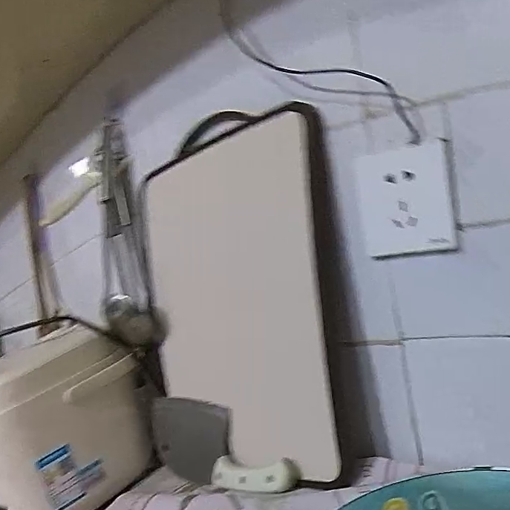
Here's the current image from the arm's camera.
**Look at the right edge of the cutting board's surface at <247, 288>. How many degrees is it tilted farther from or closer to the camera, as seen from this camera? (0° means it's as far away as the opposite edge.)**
48 deg closer to the camera

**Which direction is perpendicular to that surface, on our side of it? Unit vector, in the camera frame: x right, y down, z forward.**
(-0.73, 0.04, -0.68)

